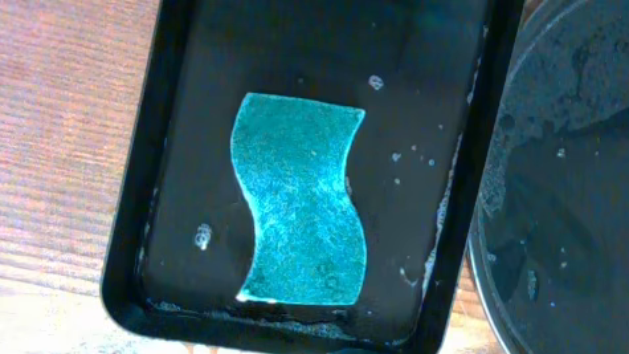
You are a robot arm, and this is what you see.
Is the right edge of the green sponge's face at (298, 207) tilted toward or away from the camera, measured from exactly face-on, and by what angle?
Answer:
away by 4 degrees
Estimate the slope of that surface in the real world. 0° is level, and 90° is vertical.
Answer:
1 degree
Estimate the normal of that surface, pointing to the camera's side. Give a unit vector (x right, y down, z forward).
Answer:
[0.10, -0.04, -0.99]
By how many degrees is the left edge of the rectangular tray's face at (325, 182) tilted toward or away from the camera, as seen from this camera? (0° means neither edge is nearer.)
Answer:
toward by 8 degrees
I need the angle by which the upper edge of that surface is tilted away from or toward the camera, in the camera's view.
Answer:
away by 2 degrees
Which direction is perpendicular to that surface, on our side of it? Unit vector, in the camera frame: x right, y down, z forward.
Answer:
[0.11, -0.05, -0.99]
